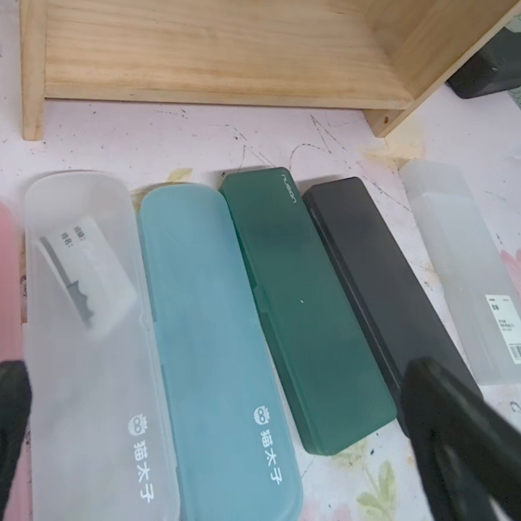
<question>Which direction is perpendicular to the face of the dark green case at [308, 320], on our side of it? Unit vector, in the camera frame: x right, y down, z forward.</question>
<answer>[0.42, -0.36, -0.83]</answer>
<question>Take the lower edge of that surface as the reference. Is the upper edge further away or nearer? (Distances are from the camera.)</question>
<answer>further away</answer>
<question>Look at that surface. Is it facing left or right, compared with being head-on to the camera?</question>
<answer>right</answer>
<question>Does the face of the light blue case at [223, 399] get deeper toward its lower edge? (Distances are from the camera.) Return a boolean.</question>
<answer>false</answer>
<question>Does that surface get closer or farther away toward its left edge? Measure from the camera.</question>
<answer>closer</answer>
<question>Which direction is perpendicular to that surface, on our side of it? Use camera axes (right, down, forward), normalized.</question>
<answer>[0.39, -0.40, -0.83]</answer>
